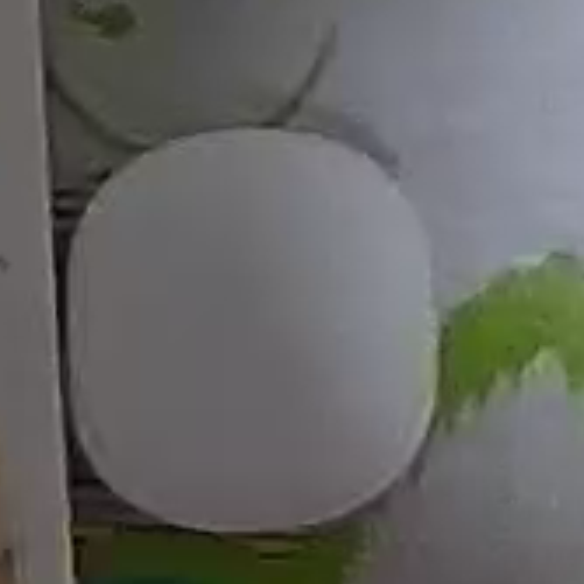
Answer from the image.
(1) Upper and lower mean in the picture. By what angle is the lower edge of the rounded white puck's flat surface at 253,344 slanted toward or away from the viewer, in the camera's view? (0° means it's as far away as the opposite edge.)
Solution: 2 deg away.
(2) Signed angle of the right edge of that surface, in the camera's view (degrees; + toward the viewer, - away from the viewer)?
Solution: -1
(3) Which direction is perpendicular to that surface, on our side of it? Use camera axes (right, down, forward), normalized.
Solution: (0.04, 0.01, -1.00)
